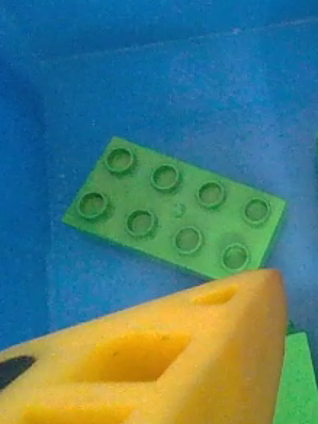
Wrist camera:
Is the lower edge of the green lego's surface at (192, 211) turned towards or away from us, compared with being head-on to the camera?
towards
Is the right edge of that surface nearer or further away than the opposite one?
nearer
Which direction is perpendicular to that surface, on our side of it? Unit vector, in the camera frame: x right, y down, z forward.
[-0.22, -0.22, -0.95]
